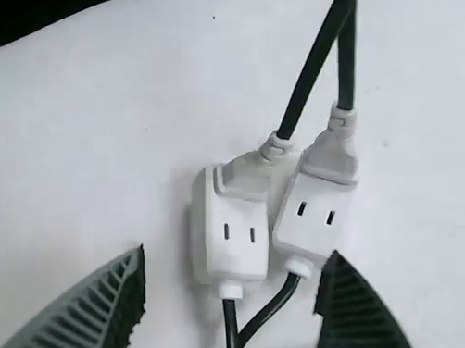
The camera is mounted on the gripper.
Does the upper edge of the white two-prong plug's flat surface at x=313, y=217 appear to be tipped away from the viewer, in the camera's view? yes
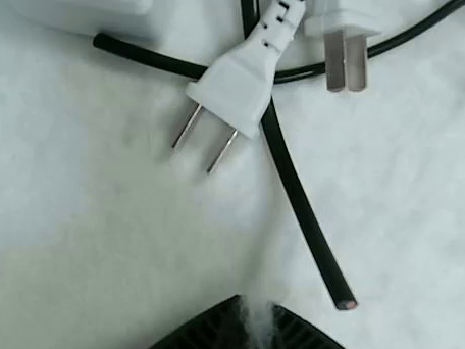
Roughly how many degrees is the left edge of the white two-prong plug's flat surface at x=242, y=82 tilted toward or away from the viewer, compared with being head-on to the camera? 3 degrees away
